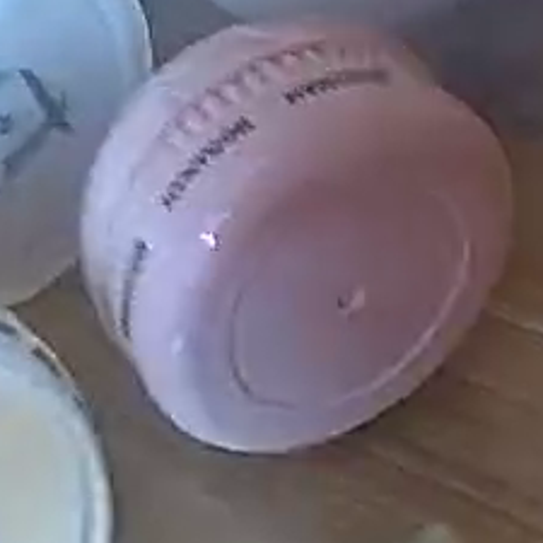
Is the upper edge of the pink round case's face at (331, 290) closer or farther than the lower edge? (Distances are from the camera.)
Closer.
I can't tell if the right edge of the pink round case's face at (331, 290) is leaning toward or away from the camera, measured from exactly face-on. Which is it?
Away from the camera.
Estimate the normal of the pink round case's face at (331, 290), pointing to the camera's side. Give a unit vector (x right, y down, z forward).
[0.50, 0.54, -0.67]
